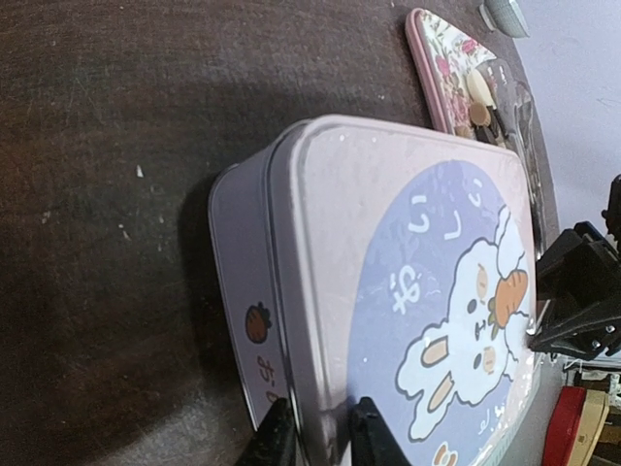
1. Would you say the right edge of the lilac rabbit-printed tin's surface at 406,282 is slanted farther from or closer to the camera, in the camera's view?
Farther.
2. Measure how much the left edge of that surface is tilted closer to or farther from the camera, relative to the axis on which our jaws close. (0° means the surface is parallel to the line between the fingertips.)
37 deg closer.
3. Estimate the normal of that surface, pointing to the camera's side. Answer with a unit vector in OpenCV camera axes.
[0.57, -0.06, -0.82]
